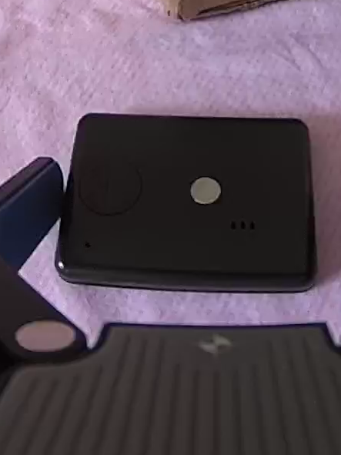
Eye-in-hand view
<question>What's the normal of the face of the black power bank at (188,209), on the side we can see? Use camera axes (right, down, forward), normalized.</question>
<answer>(-0.07, -0.35, -0.94)</answer>
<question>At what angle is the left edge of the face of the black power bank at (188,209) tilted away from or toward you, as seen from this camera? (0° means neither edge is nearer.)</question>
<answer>3° away</answer>
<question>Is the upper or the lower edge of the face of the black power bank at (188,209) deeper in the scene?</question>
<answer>Upper</answer>
